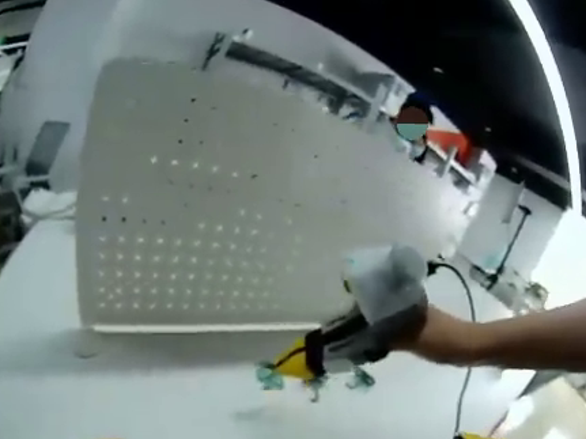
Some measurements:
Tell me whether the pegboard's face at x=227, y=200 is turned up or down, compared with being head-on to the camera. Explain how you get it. Normal (right, down, forward): x=0.43, y=0.36, z=-0.82
Result: down
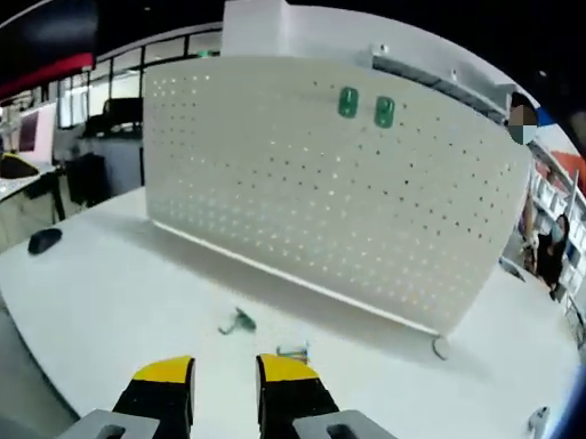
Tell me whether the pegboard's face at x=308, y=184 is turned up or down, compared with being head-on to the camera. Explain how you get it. Normal (right, down, forward): x=-0.29, y=0.34, z=-0.89
Result: down
